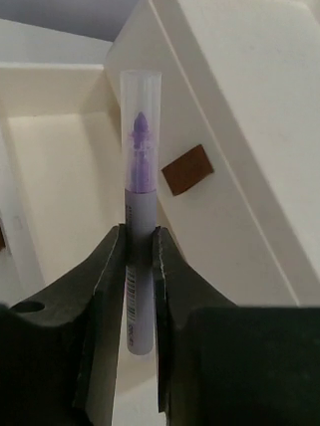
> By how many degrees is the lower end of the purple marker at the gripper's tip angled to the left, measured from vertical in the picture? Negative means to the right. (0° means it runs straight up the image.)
1
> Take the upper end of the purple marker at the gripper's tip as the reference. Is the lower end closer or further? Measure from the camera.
further
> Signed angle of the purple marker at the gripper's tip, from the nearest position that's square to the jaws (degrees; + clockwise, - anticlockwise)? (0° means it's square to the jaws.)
1
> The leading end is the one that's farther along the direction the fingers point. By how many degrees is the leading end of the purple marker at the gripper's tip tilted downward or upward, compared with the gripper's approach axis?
61° upward
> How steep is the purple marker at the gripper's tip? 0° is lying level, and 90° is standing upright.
42°
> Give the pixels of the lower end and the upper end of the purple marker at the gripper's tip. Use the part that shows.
x=139, y=354 and x=142, y=71
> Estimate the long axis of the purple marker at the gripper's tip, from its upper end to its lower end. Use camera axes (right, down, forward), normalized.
[-0.03, 0.91, 0.42]
